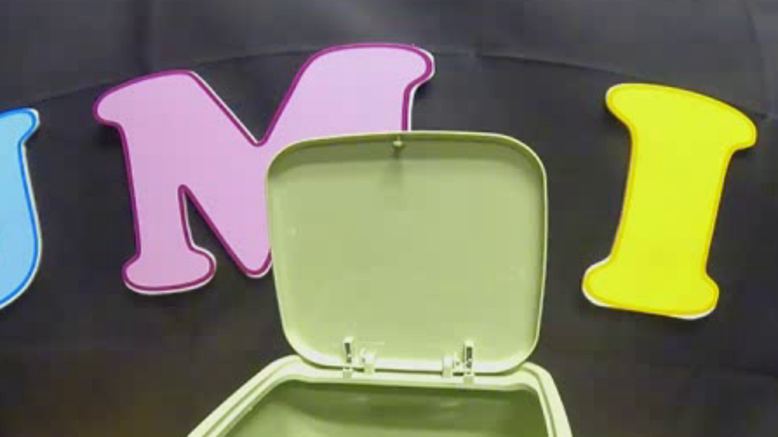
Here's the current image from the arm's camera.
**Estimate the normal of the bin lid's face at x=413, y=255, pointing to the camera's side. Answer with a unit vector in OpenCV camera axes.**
(-0.19, 0.04, -0.98)

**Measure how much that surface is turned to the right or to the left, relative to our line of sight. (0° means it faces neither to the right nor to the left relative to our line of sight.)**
9° left

